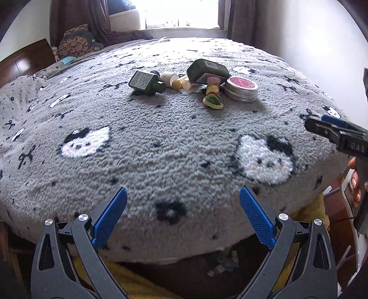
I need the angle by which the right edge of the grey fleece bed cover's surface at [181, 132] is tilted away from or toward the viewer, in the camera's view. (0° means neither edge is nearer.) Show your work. Normal (right, down, forward): [-0.02, -0.63, -0.77]
Result: Toward by 3 degrees
